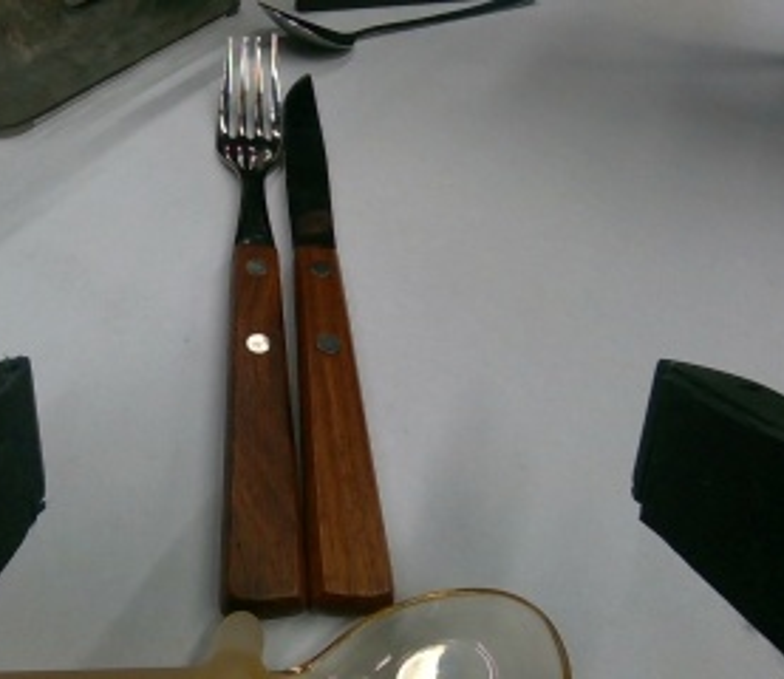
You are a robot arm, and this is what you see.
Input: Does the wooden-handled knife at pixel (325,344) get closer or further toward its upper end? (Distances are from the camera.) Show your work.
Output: Ends: upper (297,78); lower (353,613)
Axis, lower to upper (right, down, forward): x=-0.15, y=-0.74, z=0.65
Result: further
